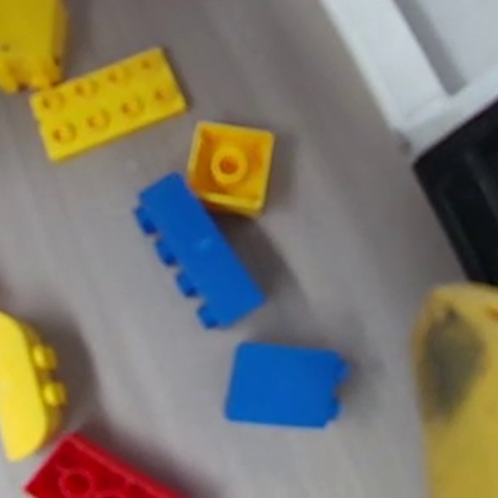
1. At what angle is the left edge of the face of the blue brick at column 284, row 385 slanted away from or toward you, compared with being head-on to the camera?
Toward by 7°.
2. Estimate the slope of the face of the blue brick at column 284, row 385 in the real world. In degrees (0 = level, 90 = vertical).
2°.
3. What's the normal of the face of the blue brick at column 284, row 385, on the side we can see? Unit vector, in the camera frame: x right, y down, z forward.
(0.07, -0.18, -0.98)
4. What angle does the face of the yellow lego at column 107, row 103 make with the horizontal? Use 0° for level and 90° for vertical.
3°.
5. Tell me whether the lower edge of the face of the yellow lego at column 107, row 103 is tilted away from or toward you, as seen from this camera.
Toward.
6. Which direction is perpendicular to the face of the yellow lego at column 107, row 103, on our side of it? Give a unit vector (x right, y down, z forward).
(0.07, -0.12, -0.99)
